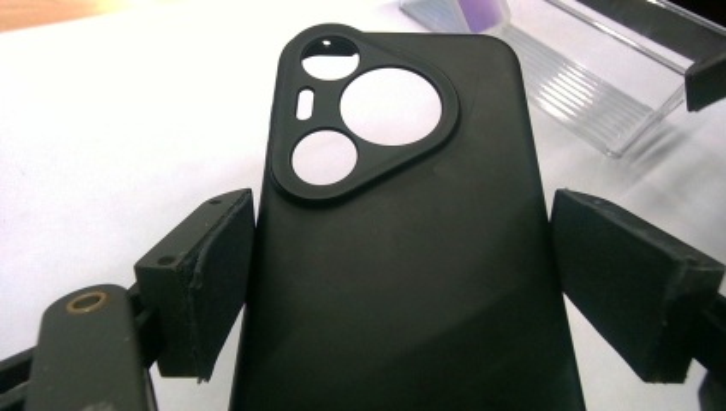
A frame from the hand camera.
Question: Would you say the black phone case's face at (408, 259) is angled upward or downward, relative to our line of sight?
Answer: up

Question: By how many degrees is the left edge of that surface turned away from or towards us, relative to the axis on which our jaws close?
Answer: 0°

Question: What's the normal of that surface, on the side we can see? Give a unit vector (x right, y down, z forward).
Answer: x=0.00, y=-0.42, z=-0.91

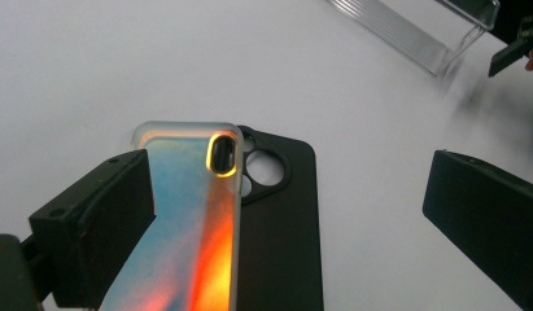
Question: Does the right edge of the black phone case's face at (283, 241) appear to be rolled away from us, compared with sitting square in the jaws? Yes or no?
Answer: yes

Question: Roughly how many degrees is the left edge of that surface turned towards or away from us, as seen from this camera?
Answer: towards by 21°

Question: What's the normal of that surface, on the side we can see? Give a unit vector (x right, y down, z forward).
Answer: x=0.29, y=-0.50, z=-0.81

